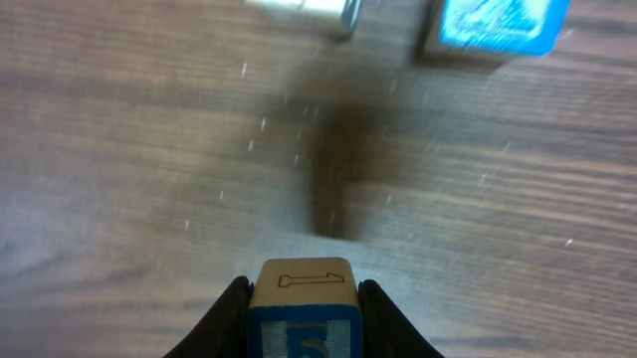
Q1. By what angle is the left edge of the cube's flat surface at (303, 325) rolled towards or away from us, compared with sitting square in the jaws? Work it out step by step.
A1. Normal (right, down, forward): (-0.01, 0.12, -0.99)
Line between the fingertips: (1.00, 0.01, 0.00)
Result: 1° away from us.

